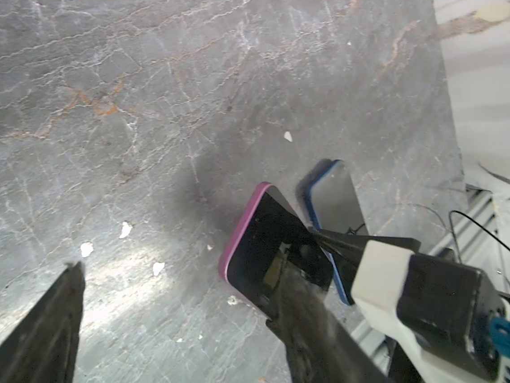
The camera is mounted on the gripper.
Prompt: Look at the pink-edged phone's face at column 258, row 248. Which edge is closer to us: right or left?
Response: left

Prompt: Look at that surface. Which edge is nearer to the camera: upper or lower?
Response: upper

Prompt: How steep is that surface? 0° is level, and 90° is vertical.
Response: 9 deg

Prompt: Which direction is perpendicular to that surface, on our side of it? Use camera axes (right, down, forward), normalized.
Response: x=0.77, y=0.17, z=-0.61

